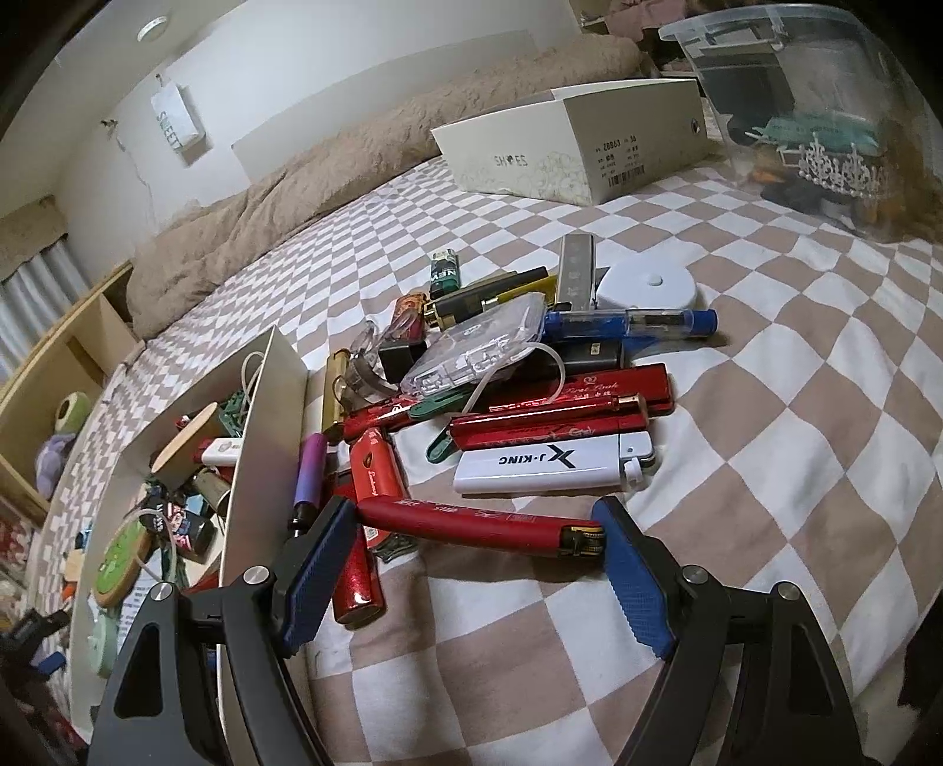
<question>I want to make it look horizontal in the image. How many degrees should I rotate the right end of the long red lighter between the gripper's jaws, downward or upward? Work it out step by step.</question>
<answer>Ends: right (605, 542); left (355, 505)
Result: turn it upward by 8 degrees</answer>
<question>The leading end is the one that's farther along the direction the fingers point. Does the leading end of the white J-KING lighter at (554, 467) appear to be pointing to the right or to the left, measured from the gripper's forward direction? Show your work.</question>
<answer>Ends: left (452, 477); right (655, 452)
Axis, right to left (right, down, forward): x=-0.89, y=0.19, z=0.42
Fingers: x=0.01, y=-0.20, z=0.98
Result: to the left</answer>
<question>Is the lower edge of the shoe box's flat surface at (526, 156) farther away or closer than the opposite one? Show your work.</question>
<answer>Normal (right, down, forward): x=-0.80, y=0.58, z=-0.14
Result: farther away</answer>
